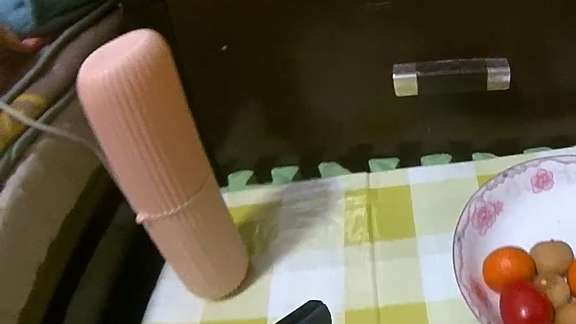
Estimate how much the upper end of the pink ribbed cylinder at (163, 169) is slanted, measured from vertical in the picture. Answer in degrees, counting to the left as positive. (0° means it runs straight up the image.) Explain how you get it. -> Ends: upper (116, 38); lower (227, 294)
Result: 23
